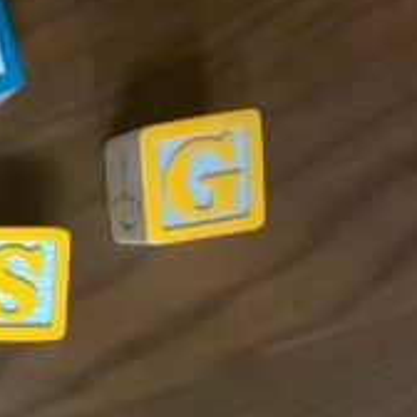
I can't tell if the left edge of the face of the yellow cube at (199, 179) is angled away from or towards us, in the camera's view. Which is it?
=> towards
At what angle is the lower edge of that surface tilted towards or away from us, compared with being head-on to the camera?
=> 3° towards
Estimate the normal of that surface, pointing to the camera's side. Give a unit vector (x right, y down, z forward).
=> x=0.38, y=-0.02, z=-0.92
